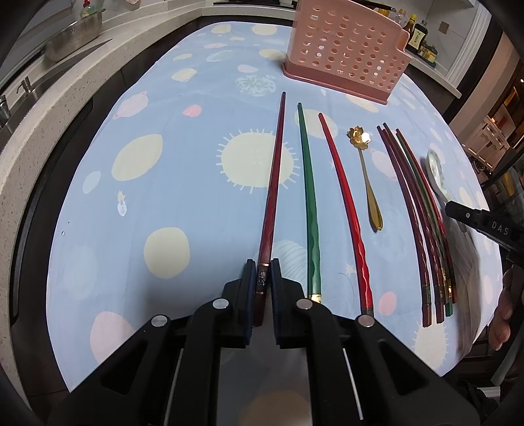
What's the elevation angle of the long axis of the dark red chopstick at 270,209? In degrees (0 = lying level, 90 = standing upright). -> 1 degree.
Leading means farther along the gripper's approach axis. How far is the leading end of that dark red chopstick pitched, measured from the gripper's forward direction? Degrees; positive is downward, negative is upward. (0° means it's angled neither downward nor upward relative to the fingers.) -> -48
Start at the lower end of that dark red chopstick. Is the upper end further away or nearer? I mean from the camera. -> Further away.
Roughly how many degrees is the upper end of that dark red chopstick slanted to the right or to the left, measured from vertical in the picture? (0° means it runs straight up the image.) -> 7 degrees right.
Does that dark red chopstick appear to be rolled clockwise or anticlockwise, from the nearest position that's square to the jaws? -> Clockwise.
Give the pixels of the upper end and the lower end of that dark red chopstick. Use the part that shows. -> 283,91 and 255,326
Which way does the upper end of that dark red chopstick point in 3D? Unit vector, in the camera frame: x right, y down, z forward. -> x=0.13, y=-0.89, z=0.45
